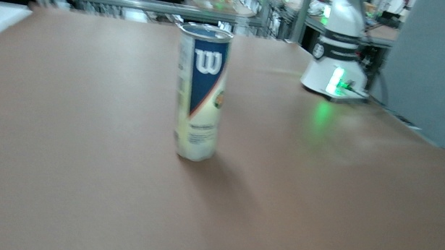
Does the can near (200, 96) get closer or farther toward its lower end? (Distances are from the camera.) farther
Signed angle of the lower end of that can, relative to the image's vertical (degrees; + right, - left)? -3
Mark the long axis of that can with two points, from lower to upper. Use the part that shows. (196, 160) and (204, 24)
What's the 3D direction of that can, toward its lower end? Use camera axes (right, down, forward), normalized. (-0.11, 0.86, 0.49)
